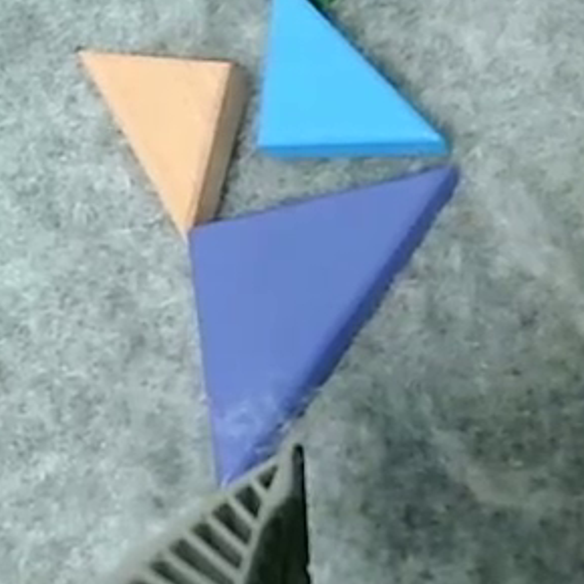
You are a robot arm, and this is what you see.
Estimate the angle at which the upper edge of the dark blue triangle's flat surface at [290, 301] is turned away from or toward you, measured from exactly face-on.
15 degrees away
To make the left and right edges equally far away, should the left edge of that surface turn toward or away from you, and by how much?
turn it 19 degrees toward me
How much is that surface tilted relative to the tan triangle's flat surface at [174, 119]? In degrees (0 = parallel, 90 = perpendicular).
7 degrees
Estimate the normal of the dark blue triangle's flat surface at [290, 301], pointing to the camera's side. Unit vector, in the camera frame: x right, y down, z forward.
(-0.32, -0.26, -0.91)
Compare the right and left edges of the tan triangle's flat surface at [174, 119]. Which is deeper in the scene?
left
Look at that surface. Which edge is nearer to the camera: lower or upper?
lower
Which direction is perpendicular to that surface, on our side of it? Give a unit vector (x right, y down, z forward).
(-0.42, -0.20, -0.89)
